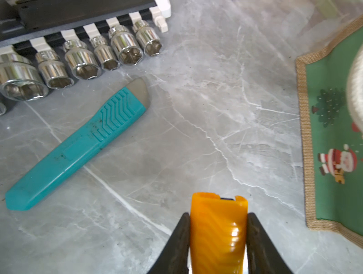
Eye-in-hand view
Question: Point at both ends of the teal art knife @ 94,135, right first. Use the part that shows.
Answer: 148,86 and 11,210

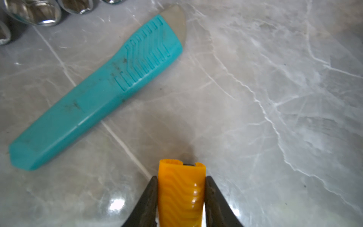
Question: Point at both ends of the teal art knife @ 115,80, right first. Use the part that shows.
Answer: 186,18 and 16,166

